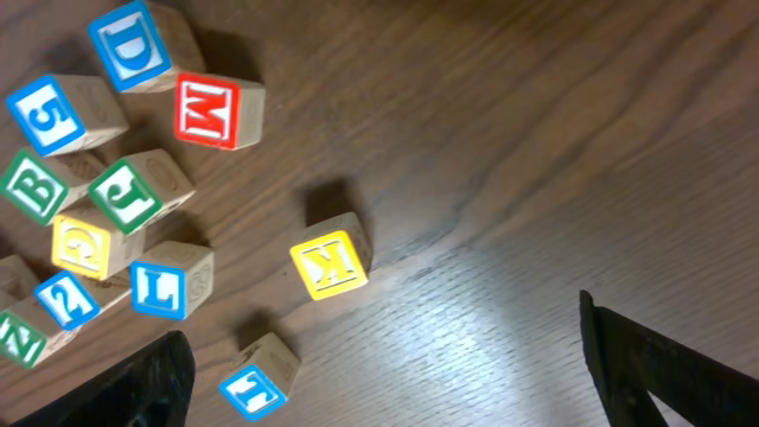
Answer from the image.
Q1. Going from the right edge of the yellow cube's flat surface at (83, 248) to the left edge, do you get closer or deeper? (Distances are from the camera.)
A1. deeper

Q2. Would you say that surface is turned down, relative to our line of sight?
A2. yes

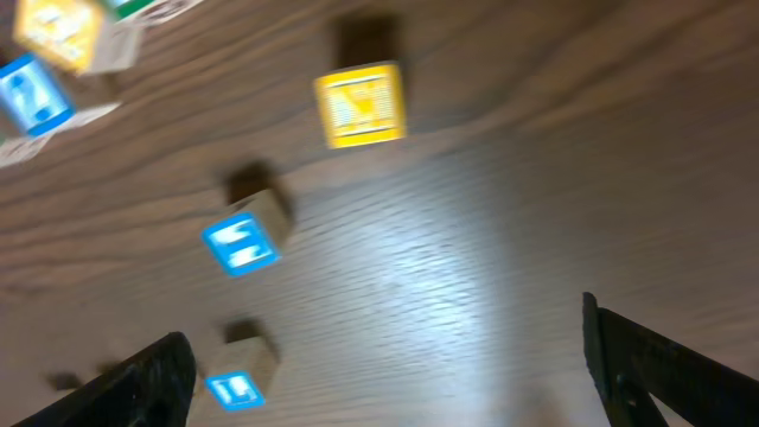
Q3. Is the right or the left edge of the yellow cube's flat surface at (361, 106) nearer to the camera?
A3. right

